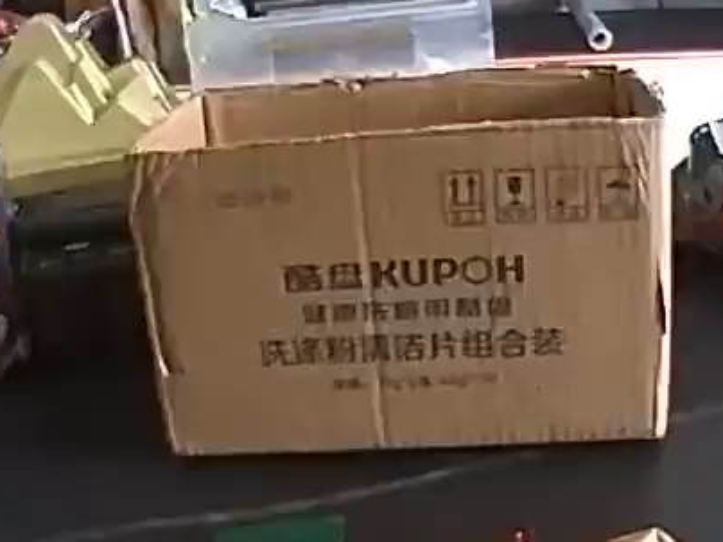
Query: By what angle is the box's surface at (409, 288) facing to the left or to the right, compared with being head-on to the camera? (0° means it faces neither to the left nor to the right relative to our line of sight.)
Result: 5 degrees to the left
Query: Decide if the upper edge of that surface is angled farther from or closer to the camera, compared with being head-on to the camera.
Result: closer to the camera
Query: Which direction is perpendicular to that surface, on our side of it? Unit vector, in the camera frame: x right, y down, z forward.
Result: [-0.12, 0.37, -0.92]
